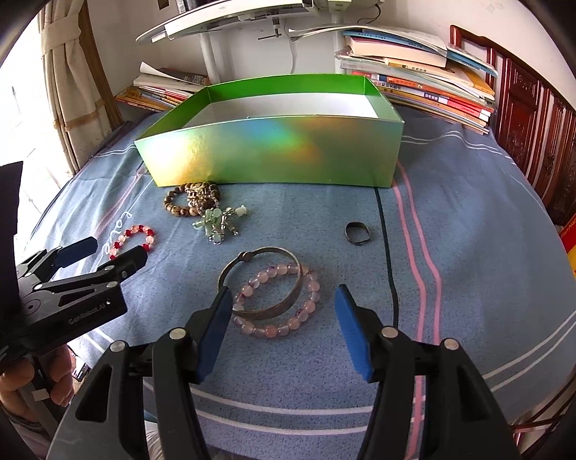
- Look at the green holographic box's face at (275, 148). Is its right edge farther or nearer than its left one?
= nearer
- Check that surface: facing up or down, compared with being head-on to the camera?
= down
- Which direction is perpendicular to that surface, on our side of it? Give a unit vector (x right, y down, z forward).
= x=-0.14, y=0.78, z=-0.61
